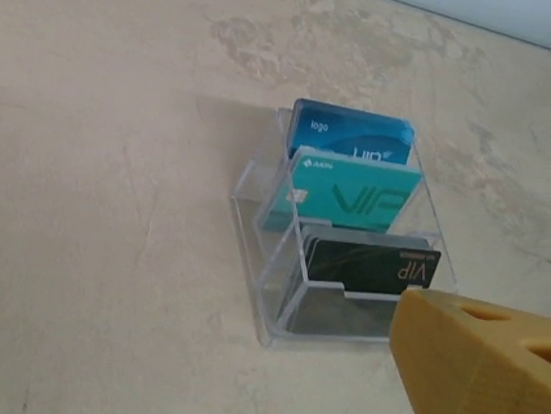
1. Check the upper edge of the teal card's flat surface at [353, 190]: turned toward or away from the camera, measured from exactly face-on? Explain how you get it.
Normal (right, down, forward): x=0.42, y=0.57, z=-0.70
Result: toward the camera
